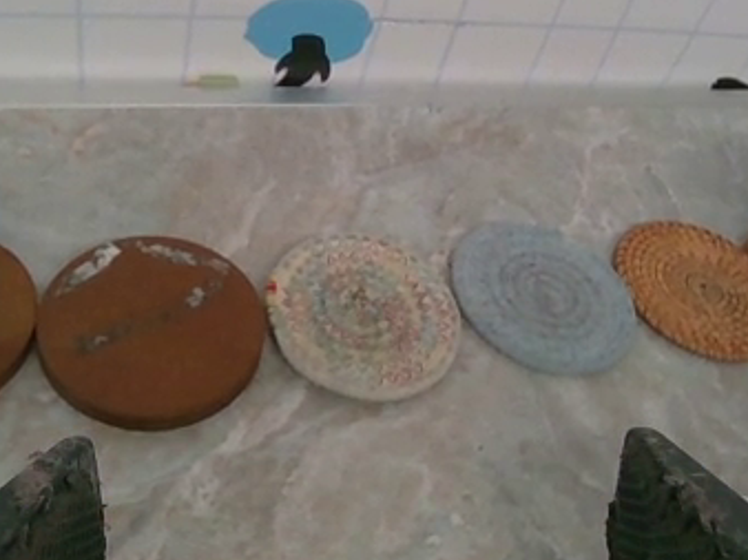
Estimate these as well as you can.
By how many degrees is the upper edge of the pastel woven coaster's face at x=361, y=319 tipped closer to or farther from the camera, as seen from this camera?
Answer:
Farther by 38°
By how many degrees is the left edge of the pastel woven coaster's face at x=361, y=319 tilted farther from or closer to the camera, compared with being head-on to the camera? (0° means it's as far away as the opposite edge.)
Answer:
Closer by 16°
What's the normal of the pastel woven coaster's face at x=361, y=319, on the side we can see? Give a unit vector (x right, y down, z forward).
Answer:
(0.23, -0.64, -0.74)
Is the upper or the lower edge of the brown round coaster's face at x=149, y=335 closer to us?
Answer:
Lower
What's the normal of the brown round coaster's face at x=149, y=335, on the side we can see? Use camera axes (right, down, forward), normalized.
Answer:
(0.22, -0.64, -0.74)
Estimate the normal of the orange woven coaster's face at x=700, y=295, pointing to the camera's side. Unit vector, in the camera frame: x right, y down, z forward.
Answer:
(0.22, -0.64, -0.74)
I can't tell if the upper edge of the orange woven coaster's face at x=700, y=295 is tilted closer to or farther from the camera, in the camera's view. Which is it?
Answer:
Farther
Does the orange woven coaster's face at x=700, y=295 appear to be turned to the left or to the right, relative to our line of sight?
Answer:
Right
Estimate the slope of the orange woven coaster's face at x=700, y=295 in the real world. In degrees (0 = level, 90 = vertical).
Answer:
1°
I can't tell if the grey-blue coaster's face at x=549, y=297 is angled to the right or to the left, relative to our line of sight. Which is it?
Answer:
Right
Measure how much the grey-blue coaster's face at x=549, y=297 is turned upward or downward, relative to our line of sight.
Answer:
Up by 42°
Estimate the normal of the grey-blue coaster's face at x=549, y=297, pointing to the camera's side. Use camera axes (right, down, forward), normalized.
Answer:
(0.21, -0.64, -0.74)
